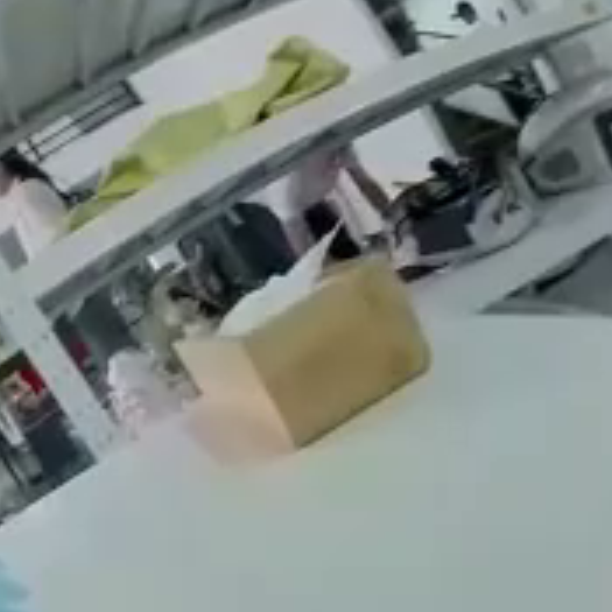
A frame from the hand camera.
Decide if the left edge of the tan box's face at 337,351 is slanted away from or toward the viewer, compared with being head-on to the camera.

Toward.

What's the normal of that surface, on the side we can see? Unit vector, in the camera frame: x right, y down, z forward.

(0.38, -0.08, -0.92)

